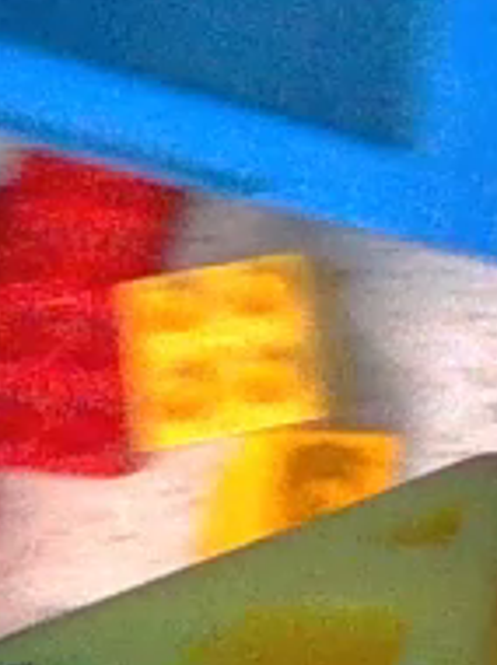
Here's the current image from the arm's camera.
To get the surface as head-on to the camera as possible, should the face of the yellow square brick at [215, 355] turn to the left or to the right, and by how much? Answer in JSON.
{"turn": "right", "degrees": 18}
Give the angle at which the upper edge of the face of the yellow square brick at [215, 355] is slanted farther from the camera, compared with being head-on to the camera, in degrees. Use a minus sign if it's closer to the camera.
-1
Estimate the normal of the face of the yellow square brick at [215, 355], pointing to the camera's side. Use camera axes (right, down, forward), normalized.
(-0.29, 0.01, -0.96)
